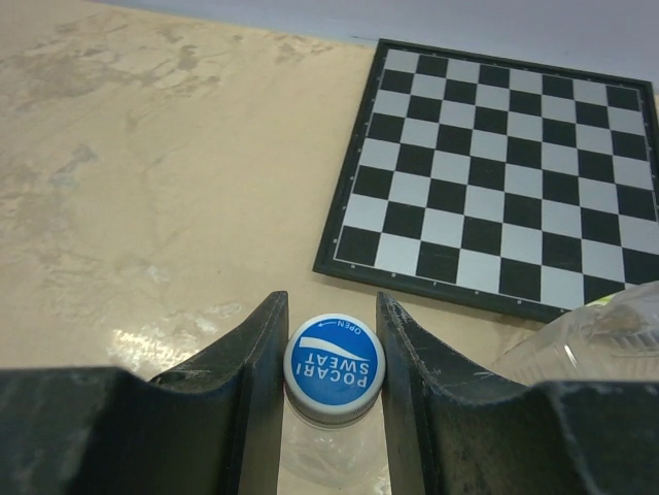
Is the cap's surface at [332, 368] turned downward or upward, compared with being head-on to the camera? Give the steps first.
Normal (right, down, forward): (-0.03, -0.52, -0.85)
Result: up
